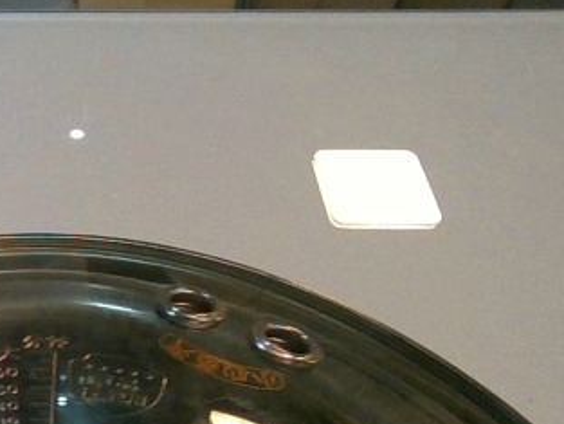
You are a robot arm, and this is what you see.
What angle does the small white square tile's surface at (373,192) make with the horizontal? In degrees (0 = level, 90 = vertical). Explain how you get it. Normal (right, down, forward): [0.24, -0.74, -0.62]
Up: [0.24, -0.74, -0.62]
Result: 0 deg.
